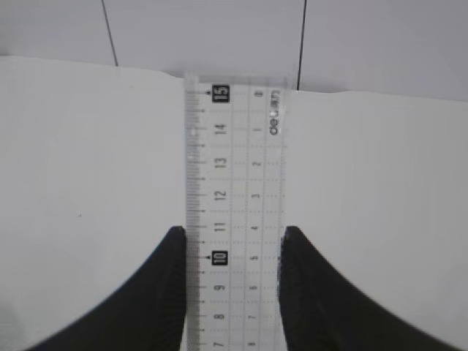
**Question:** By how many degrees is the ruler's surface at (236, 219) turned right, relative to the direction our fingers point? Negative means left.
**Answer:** 0

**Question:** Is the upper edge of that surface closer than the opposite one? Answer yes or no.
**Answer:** Yes

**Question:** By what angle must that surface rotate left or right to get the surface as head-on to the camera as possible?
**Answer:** Turn it left by 1 degree

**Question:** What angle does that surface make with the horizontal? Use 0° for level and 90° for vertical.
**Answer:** 65 degrees

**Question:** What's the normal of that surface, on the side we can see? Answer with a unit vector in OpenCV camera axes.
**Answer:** x=0.02, y=0.23, z=-0.97

